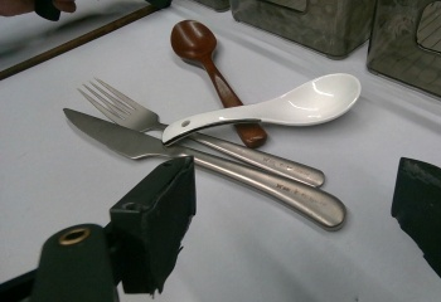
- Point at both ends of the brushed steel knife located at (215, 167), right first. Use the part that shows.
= (347, 209) and (60, 117)
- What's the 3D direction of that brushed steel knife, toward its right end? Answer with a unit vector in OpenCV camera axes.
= x=0.84, y=0.25, z=-0.49
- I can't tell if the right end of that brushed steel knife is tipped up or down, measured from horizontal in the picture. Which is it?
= Down
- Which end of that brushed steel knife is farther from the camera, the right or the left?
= The left end
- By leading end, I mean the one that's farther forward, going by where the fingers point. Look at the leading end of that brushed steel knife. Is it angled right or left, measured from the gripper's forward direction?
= Left
